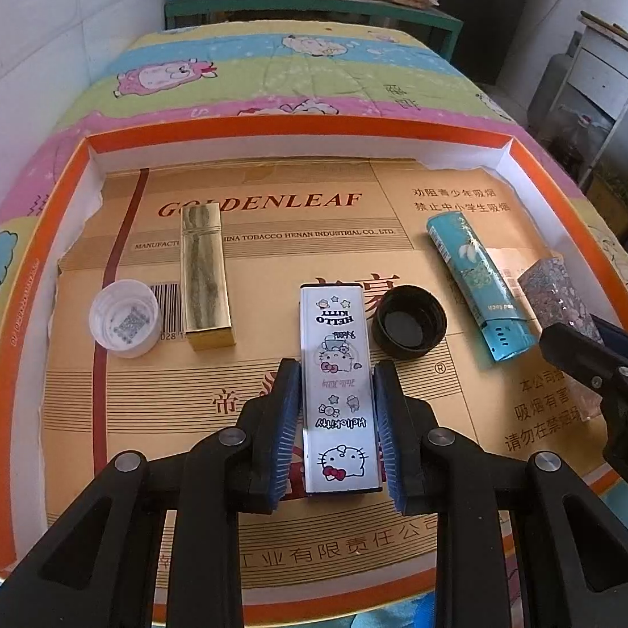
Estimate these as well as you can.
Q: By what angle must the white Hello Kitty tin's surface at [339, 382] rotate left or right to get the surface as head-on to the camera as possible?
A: Turn it left by 5 degrees
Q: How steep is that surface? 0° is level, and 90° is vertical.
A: 7 degrees
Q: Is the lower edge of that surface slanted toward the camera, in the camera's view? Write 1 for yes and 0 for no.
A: 1
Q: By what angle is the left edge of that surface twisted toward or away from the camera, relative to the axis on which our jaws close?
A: Toward by 4 degrees
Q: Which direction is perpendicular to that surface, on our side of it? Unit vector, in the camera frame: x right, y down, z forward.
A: x=0.02, y=-0.43, z=-0.90
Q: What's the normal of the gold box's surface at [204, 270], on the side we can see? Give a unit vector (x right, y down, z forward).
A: x=0.13, y=-0.44, z=-0.89
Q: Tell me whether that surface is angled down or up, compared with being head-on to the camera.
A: Up
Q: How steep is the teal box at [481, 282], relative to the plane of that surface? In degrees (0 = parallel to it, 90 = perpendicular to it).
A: 2 degrees
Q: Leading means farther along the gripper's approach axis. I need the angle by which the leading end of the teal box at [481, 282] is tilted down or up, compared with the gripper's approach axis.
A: Up by 44 degrees
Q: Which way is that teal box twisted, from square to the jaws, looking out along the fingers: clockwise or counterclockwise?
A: Counterclockwise
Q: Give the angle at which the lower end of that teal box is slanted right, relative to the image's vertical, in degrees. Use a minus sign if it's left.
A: 28
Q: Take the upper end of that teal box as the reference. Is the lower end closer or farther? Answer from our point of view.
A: Closer
